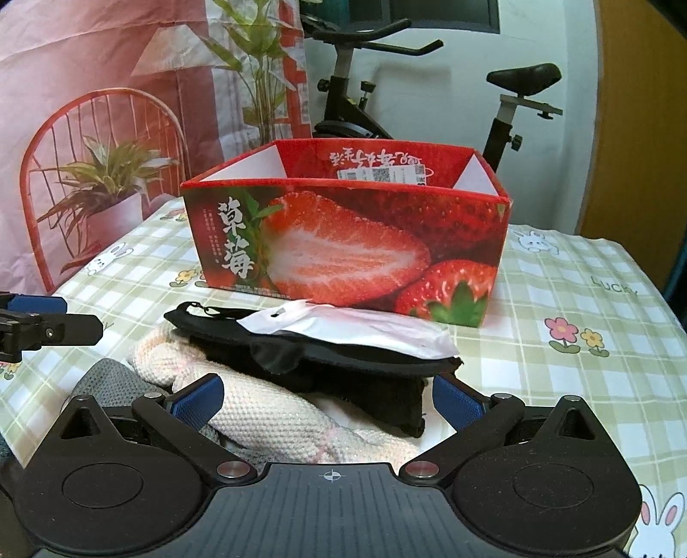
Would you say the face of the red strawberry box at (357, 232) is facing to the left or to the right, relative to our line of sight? left
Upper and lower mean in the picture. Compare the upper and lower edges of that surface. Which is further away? lower
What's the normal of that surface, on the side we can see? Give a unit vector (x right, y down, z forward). (-0.27, 0.54, -0.80)
